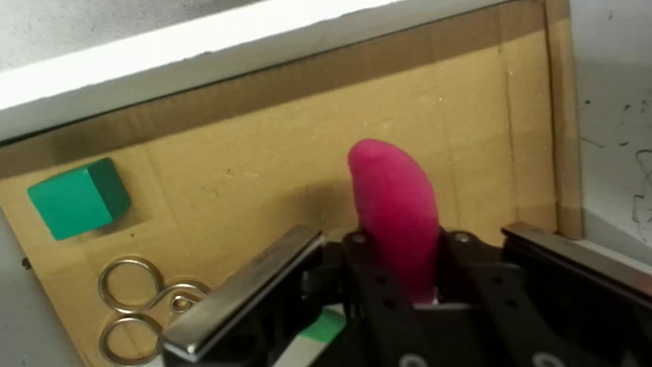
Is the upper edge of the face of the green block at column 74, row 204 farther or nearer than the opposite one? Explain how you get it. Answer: Normal (right, down, forward): x=0.07, y=0.27, z=-0.96
Result: Nearer.
